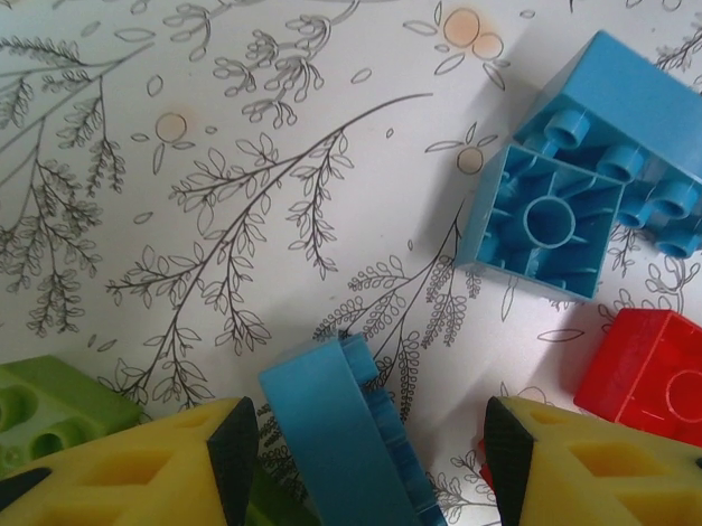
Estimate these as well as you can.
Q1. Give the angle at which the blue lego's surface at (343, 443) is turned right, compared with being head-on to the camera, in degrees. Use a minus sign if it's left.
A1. -3

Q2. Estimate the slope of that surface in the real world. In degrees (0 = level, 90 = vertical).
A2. 3 deg

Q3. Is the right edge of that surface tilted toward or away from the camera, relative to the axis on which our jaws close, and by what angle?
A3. 0 deg

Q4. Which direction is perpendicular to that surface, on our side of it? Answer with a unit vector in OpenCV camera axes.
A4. x=-0.03, y=-0.05, z=-1.00

